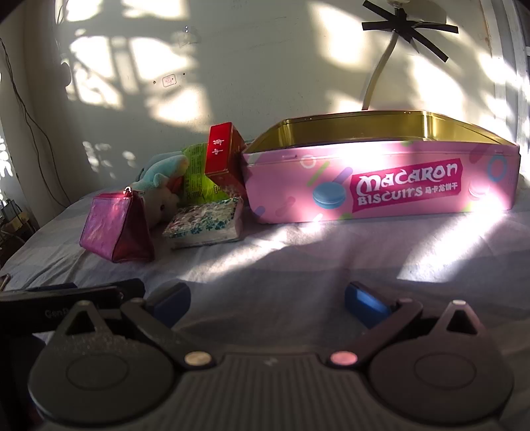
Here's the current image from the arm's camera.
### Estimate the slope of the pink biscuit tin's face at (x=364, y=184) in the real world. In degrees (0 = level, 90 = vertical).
88 degrees

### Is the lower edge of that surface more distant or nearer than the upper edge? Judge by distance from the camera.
More distant

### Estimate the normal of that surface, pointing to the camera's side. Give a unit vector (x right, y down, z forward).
x=-0.21, y=0.49, z=-0.84

